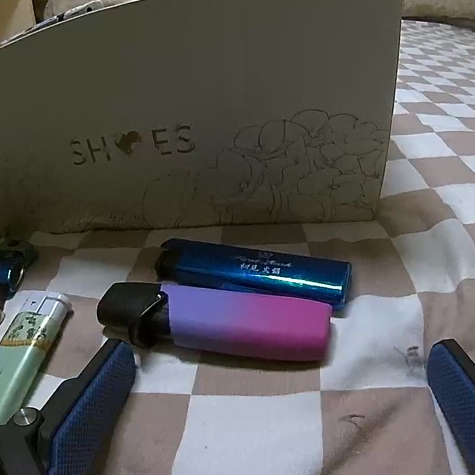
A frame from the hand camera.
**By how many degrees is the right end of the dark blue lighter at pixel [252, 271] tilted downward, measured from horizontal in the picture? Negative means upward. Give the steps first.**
Ends: right [349, 284]; left [156, 256]
Result: 8

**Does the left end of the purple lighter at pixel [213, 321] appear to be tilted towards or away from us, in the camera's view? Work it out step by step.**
Ends: left [98, 303]; right [329, 333]
Axis, right to left (right, down, forward): x=-0.97, y=-0.06, z=0.24
Result: Away.

